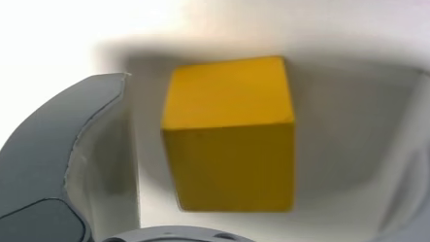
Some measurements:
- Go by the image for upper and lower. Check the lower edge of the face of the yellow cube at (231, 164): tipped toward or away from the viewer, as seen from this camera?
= Away from the viewer.
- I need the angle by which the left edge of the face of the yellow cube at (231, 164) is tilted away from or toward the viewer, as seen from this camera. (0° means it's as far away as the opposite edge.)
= 3° toward the viewer.
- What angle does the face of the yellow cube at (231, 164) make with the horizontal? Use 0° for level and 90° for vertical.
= 5°.
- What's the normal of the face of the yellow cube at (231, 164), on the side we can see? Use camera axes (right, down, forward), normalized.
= x=0.02, y=0.54, z=-0.84
